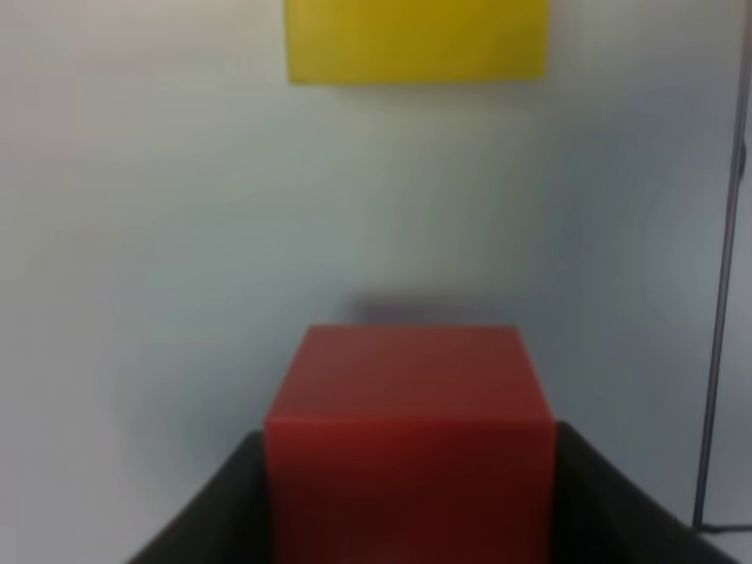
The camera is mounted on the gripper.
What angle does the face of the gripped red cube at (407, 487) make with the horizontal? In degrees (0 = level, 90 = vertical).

5°.

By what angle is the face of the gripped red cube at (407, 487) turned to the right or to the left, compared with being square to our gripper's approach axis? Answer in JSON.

{"direction": "left", "degrees": 3}

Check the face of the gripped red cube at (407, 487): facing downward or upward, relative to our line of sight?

Down.

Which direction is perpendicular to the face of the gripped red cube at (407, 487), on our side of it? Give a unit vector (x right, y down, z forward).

(-0.02, 0.23, -0.97)

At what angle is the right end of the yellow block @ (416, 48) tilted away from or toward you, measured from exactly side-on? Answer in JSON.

{"direction": "away", "degrees": 5}

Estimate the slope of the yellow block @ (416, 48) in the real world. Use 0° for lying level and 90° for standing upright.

1°.

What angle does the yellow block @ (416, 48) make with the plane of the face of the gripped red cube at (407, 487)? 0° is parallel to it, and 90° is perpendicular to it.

3°.

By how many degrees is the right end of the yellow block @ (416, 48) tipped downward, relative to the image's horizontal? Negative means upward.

1

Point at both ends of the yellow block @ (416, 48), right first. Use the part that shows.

(546, 49) and (288, 46)

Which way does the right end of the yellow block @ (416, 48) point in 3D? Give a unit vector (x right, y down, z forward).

(1.00, 0.00, 0.04)

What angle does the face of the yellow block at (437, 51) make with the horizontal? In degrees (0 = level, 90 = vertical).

1°.

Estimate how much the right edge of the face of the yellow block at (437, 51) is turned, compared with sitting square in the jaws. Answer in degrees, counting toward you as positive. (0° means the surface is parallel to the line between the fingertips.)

-1

